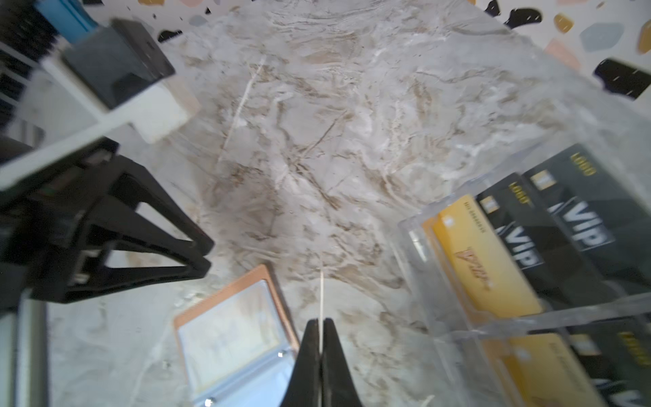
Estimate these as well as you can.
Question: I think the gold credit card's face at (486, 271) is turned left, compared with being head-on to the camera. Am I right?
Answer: yes

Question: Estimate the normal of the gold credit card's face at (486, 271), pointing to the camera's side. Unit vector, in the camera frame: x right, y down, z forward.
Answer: x=-0.76, y=0.00, z=-0.65

